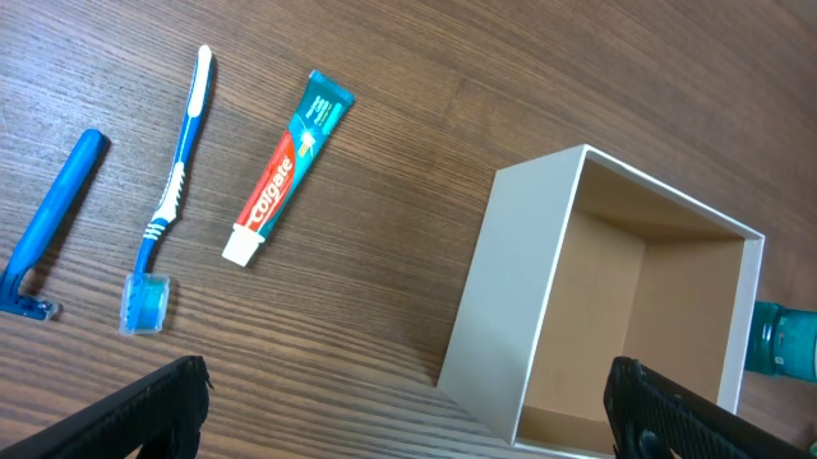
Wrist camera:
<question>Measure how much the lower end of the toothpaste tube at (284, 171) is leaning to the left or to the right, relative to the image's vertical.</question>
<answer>left by 30 degrees</answer>
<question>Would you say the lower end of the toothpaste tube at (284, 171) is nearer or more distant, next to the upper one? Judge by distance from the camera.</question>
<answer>nearer</answer>
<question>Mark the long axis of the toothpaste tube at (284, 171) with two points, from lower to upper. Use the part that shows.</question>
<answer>(232, 261) and (336, 83)</answer>
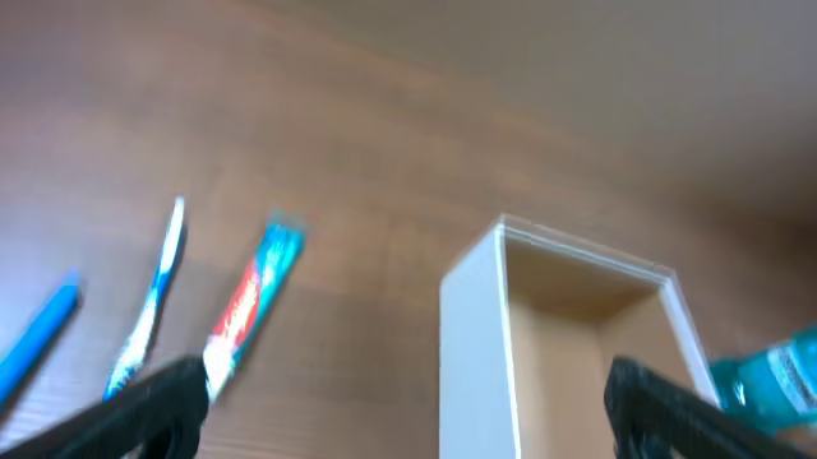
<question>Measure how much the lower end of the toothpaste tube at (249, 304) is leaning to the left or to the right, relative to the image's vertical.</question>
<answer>left by 28 degrees</answer>
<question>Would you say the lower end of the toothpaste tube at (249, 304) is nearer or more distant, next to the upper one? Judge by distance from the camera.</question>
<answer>nearer</answer>
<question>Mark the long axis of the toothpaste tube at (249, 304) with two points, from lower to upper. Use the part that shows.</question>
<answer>(199, 398) and (294, 222)</answer>
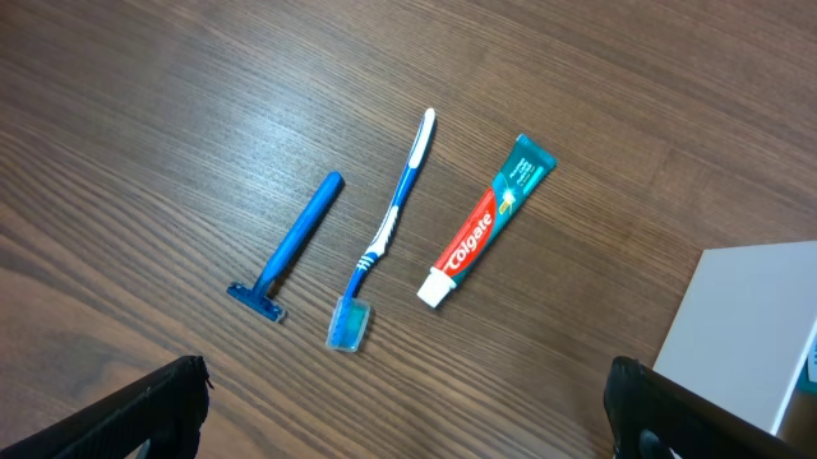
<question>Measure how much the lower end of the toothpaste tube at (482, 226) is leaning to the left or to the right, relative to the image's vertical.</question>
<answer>left by 37 degrees</answer>
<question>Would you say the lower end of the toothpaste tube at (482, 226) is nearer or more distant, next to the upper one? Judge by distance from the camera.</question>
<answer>nearer</answer>
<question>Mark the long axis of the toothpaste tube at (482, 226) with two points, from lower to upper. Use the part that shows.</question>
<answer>(425, 302) and (542, 147)</answer>
